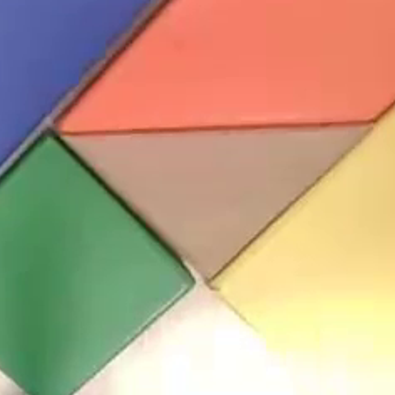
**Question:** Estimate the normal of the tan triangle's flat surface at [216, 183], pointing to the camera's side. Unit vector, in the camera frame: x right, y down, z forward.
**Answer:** x=0.23, y=0.27, z=-0.93

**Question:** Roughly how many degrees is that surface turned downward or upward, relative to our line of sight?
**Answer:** 16 deg downward

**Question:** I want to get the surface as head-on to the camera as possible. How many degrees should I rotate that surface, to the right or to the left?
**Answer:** turn it 15 deg to the left

